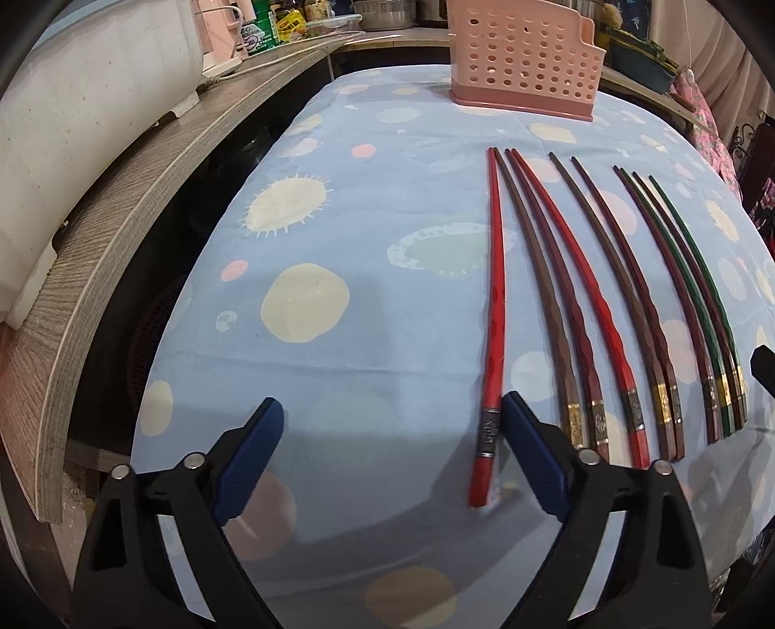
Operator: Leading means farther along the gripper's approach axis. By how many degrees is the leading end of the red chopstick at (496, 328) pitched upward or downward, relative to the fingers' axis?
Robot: 46° up
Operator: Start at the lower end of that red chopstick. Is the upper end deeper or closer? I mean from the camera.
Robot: deeper
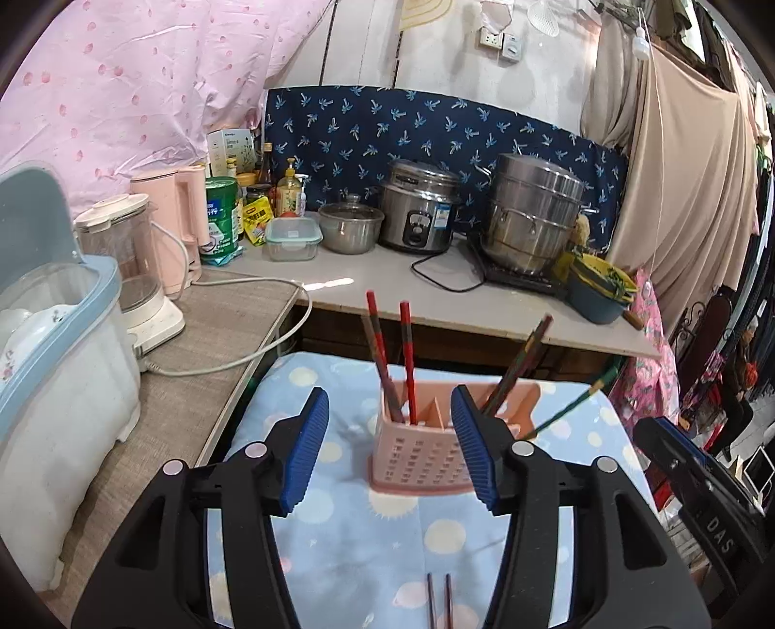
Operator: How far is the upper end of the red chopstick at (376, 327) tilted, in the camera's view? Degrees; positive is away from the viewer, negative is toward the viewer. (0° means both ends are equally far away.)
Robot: -6
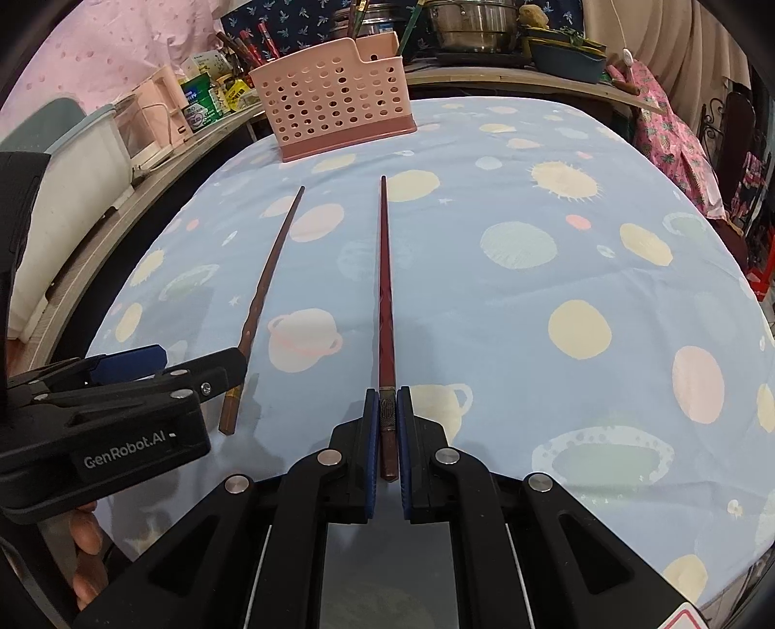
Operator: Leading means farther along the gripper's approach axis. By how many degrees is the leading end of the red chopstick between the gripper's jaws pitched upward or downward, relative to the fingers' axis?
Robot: 38° up
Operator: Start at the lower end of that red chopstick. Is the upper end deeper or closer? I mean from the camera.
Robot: deeper
